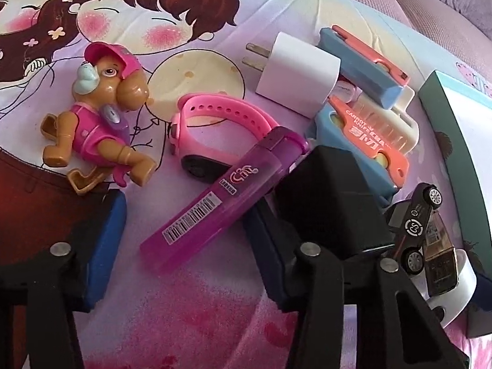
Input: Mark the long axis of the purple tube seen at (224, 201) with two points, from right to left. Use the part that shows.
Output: (297, 131) and (147, 265)
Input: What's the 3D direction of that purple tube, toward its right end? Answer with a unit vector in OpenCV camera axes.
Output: x=0.72, y=-0.67, z=0.16
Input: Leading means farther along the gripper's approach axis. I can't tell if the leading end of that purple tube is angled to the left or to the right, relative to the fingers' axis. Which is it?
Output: to the right
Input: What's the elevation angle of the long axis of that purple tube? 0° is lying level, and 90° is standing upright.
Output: 20 degrees
